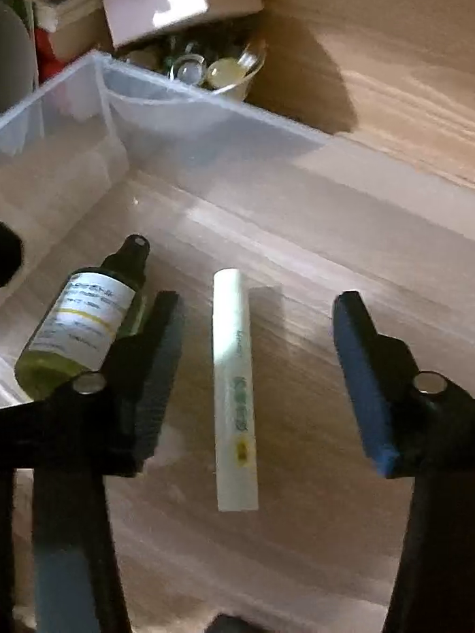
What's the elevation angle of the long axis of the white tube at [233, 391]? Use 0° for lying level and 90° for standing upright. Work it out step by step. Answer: Ends: upper [229, 269]; lower [238, 511]
Axis, lower to upper (right, down, forward): (-0.03, -0.93, 0.36)
Up: (0.00, -0.42, -0.91)
Result: 4 deg
